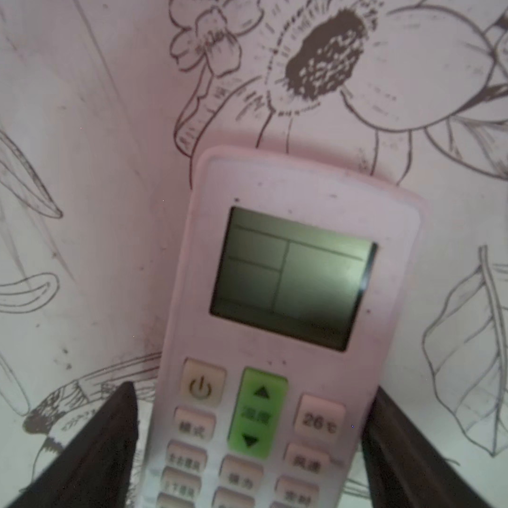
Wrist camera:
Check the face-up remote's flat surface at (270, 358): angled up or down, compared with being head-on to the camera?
down
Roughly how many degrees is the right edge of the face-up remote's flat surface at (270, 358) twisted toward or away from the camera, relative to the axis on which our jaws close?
6° toward
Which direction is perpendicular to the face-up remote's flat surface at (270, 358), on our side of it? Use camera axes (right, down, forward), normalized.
x=-0.06, y=0.25, z=-0.97
